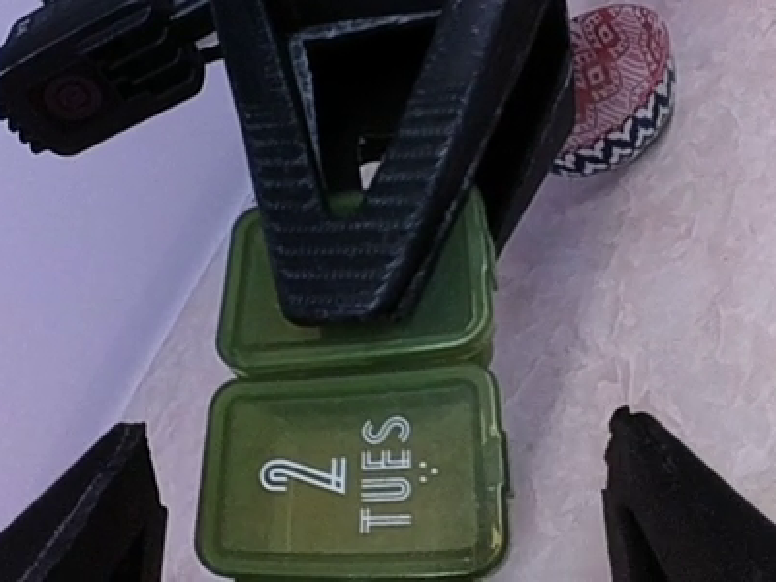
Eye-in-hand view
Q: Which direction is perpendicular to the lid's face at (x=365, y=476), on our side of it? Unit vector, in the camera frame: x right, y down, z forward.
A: (-0.27, -0.44, -0.86)
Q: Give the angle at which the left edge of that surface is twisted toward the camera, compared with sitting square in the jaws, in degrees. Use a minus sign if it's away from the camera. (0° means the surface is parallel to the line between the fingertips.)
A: -15
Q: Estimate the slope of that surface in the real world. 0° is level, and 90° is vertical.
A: 28°
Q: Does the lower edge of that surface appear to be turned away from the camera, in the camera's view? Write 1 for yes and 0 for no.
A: 0
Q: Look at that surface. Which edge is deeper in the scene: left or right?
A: the left edge
